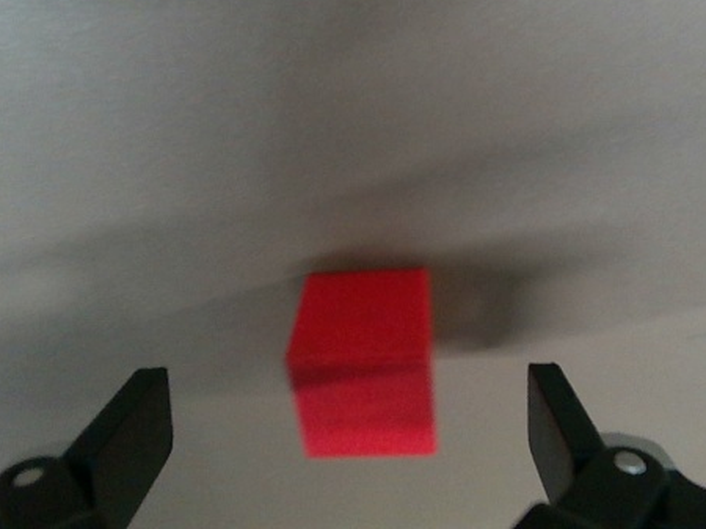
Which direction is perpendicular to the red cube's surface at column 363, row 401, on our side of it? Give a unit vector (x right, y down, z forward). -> [-0.09, 0.56, -0.83]
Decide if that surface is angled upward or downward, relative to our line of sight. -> down
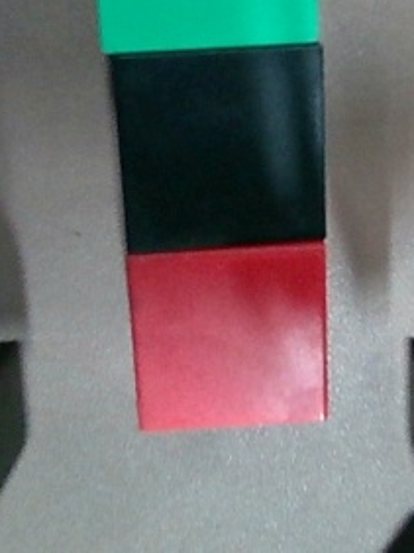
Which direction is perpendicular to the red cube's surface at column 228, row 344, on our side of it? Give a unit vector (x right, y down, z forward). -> [0.04, 0.45, -0.89]
